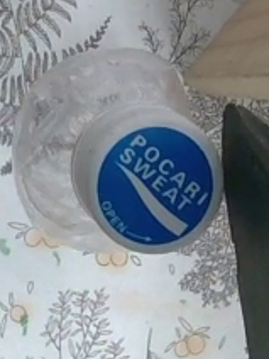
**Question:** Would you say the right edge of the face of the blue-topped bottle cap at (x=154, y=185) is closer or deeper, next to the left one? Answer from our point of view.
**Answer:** Deeper

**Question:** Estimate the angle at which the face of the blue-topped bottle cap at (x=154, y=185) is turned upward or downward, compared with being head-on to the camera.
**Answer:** Down by 9 degrees

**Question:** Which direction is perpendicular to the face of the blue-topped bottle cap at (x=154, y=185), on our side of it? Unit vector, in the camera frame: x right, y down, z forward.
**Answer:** [0.13, 0.15, -0.98]

